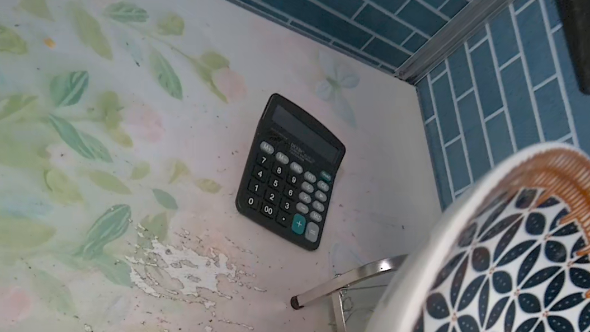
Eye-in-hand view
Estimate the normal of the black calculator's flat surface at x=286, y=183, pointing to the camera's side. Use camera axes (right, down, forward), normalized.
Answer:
(0.53, -0.34, -0.77)
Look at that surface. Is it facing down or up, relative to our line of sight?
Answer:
up
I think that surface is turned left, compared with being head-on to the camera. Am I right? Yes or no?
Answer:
no
